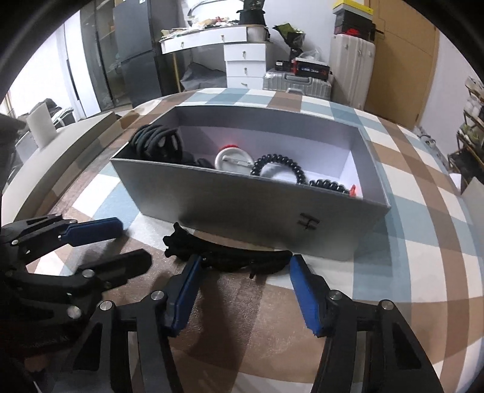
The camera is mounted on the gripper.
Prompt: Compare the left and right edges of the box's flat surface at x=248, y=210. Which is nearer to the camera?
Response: the right edge

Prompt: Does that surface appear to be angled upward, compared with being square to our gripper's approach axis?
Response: no

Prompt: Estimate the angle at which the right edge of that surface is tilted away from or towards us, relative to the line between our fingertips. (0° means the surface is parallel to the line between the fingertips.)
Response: towards us by 15 deg

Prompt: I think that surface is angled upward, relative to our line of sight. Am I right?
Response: no

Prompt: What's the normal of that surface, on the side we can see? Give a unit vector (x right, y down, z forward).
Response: (-0.28, 0.70, -0.66)

